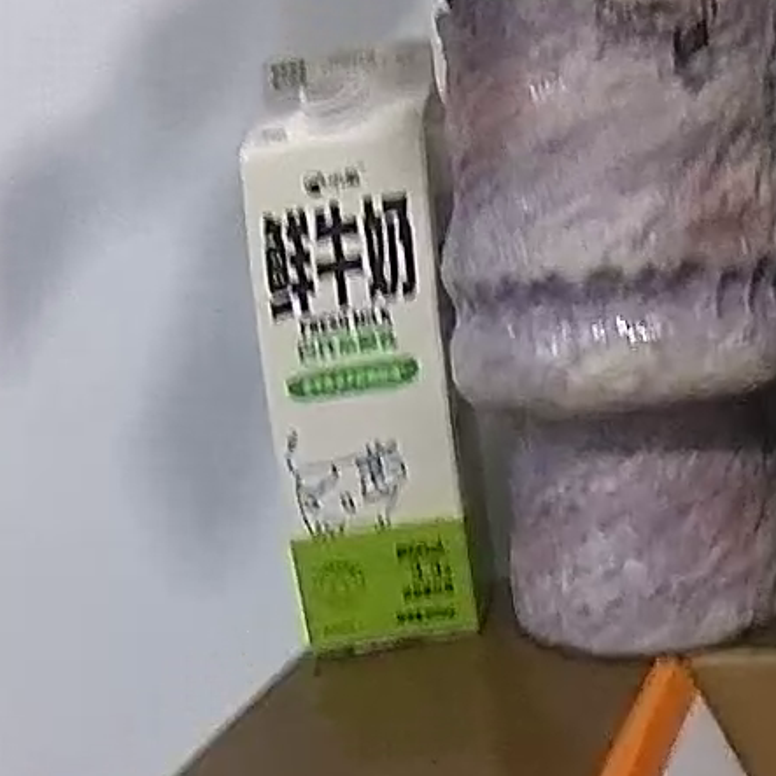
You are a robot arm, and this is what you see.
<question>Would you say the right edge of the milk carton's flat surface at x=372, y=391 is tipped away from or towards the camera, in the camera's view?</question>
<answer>towards</answer>
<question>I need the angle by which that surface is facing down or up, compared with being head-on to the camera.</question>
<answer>down by 10 degrees</answer>
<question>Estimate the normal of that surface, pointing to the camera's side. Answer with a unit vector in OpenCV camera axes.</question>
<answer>(-0.20, 0.17, -0.96)</answer>
